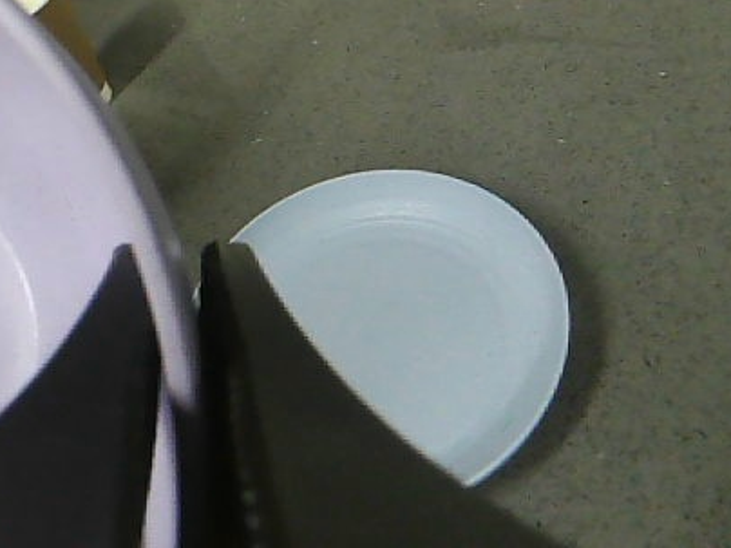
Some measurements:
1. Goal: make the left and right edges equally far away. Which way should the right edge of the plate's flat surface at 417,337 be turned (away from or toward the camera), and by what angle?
turn it away from the camera by 18°
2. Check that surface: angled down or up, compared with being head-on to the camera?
up
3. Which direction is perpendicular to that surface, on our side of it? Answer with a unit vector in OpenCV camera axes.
(-0.30, -0.59, -0.75)
